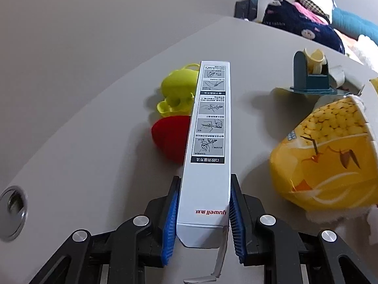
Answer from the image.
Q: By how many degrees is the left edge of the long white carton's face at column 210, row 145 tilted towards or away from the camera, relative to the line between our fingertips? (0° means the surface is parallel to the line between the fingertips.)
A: 3° away
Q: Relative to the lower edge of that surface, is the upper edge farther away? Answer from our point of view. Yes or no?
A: Yes
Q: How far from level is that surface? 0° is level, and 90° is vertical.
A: 4°
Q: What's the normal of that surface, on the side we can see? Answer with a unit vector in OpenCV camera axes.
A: (-0.10, -0.58, -0.81)
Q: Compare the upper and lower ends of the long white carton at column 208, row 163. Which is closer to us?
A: Lower
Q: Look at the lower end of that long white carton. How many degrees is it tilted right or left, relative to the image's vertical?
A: 5° left
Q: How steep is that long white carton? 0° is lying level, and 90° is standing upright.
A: 5°
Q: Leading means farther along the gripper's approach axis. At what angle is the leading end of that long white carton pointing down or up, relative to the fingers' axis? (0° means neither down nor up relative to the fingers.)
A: 40° up
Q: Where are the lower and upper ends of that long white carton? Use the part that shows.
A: column 198, row 265 and column 216, row 60
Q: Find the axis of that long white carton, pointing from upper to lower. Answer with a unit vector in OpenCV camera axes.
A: (-0.13, 0.83, -0.54)
